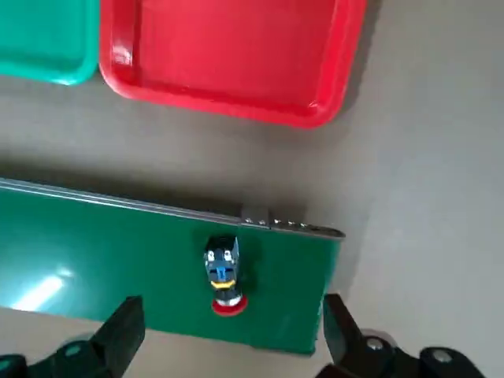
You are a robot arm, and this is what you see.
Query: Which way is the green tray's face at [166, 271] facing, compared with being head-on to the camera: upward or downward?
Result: Down
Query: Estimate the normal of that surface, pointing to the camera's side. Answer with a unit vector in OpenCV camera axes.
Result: x=-0.02, y=0.24, z=-0.97
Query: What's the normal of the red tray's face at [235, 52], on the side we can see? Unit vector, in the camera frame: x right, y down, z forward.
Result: x=-0.04, y=0.26, z=-0.97
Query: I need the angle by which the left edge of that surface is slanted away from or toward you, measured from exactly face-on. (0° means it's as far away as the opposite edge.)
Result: 5° away
